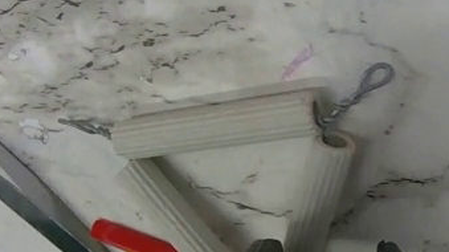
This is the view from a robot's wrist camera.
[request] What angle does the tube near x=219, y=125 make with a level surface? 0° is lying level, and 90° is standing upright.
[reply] 1°
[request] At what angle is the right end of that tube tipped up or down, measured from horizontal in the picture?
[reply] up by 10°
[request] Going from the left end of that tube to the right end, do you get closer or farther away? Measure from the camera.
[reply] closer
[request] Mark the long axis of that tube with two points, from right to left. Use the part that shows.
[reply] x=320, y=108 and x=111, y=144
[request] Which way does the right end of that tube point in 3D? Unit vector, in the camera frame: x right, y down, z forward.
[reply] x=0.88, y=-0.16, z=-0.46
